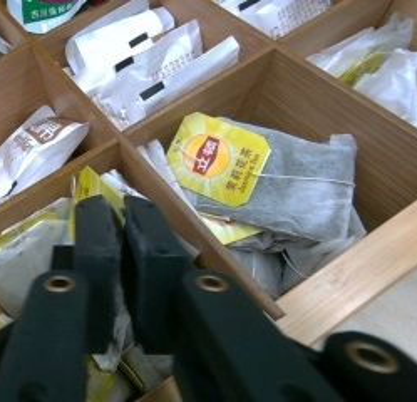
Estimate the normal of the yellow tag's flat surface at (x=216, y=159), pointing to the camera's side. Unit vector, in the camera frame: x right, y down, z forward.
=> [0.16, -0.19, -0.97]
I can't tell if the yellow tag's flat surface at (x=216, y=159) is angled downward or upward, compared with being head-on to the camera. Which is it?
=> Up
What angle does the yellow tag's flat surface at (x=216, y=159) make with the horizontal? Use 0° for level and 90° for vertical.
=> 18°
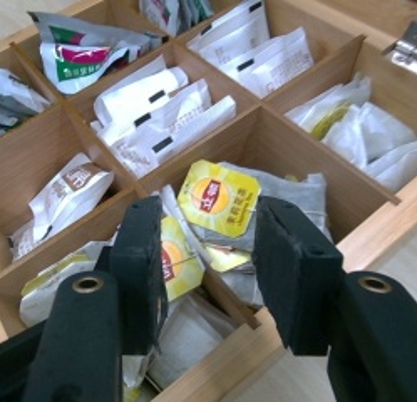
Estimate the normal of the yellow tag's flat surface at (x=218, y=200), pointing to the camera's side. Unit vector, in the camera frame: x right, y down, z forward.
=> [0.01, -0.26, -0.97]
